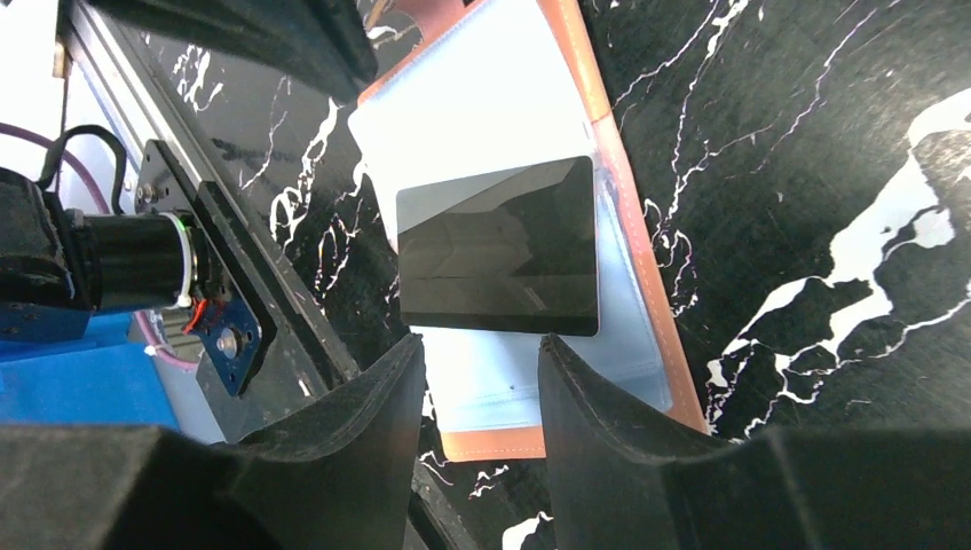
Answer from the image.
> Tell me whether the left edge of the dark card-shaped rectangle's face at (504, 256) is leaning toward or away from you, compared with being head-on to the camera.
Away from me.
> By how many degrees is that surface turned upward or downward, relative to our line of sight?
Downward by 2°.
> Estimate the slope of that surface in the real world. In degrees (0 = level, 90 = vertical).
3°.
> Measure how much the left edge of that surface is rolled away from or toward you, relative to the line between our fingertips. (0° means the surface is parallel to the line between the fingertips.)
Away from me by 36°.
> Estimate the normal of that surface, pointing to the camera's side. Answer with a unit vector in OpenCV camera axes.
[-0.58, 0.06, -0.81]
